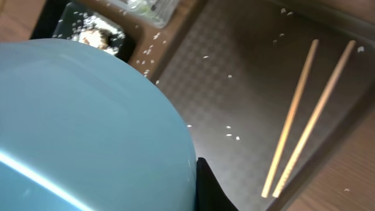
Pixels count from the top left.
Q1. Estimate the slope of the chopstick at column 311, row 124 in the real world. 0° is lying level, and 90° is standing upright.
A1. 0°

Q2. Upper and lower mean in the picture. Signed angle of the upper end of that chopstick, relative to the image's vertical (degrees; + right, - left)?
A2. 27

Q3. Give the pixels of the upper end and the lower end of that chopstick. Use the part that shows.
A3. column 353, row 40 and column 274, row 197

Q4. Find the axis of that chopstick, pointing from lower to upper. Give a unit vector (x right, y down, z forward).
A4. x=0.40, y=-0.91, z=-0.09

